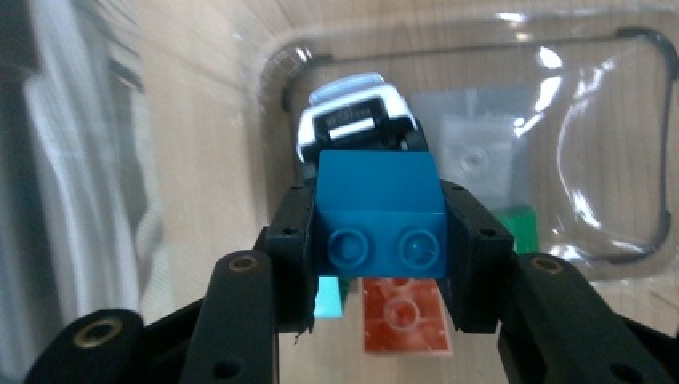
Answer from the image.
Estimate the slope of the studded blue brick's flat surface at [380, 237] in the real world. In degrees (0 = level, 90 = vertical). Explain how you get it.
Normal (right, down, forward): x=0.02, y=0.13, z=-0.99
Up: x=-0.08, y=0.13, z=-0.99
Result: 6 degrees
